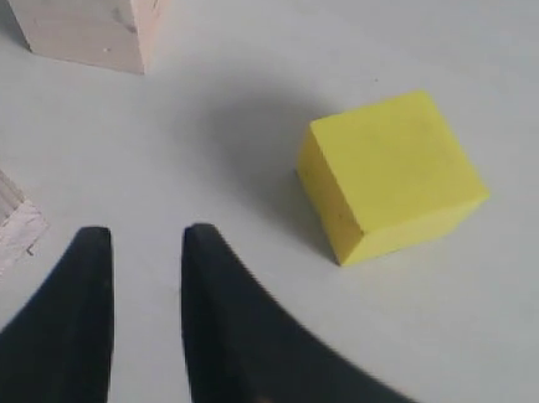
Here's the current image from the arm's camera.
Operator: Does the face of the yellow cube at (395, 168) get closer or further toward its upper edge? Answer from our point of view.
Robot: further
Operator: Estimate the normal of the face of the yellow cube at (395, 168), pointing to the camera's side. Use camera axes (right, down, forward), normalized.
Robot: (0.06, -0.33, -0.94)
